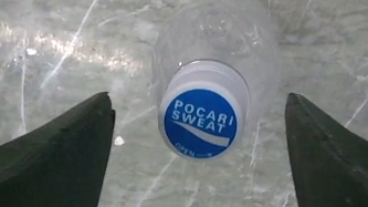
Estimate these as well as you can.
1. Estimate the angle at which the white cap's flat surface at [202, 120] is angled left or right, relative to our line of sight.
Left by 5°.
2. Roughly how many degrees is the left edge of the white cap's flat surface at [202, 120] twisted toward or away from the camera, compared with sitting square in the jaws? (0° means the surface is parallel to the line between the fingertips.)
Away by 3°.
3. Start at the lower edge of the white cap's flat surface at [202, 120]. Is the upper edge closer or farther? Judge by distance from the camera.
Closer.
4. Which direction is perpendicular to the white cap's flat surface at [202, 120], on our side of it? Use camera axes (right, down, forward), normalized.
(-0.13, 0.29, -0.95)
